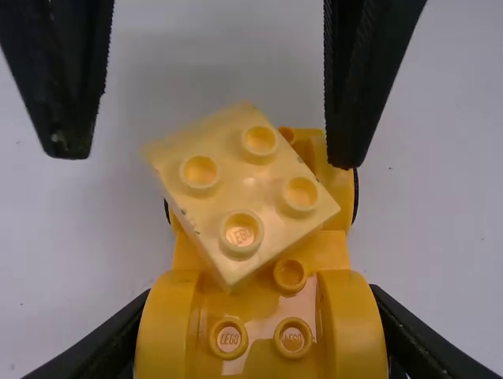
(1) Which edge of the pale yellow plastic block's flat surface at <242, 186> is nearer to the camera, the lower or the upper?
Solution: lower
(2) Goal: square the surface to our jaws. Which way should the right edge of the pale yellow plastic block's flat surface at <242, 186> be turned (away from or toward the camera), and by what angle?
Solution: turn it toward the camera by 3 degrees
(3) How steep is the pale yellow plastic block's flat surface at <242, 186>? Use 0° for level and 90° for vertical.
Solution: 5 degrees
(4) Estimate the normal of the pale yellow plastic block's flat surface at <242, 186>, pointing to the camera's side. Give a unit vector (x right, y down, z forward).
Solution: [0.02, -0.43, -0.90]
